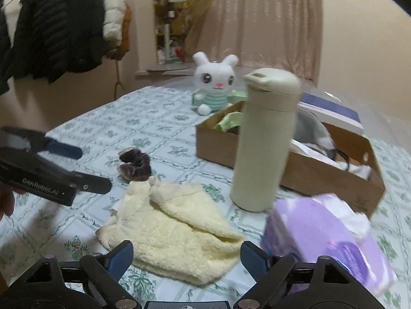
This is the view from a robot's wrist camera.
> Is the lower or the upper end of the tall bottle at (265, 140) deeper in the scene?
Lower.
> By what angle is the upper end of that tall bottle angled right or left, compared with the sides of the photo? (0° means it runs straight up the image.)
10 degrees right.
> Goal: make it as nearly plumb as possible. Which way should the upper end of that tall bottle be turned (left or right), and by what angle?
Turn it 1 degree left.
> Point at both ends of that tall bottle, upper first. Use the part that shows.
(275, 68) and (249, 211)
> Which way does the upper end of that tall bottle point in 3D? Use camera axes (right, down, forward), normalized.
(0.03, -0.87, -0.49)
